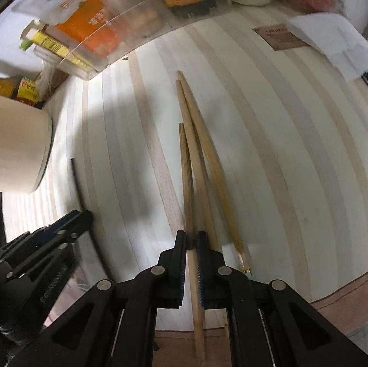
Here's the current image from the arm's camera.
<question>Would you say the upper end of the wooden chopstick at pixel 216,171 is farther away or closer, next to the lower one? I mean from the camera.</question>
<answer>Farther away</answer>
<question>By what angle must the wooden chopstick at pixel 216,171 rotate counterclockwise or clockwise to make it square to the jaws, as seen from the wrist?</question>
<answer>Turn it 18 degrees CW</answer>
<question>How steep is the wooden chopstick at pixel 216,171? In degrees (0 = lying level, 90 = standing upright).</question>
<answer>0 degrees</answer>
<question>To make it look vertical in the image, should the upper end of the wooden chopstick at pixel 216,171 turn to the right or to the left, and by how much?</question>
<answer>Turn it 18 degrees right</answer>
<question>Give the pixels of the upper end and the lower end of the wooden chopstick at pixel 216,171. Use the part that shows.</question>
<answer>178,70 and 246,275</answer>
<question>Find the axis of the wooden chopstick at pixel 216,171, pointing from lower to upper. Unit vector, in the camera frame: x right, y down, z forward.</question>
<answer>[-0.28, -0.94, 0.17]</answer>
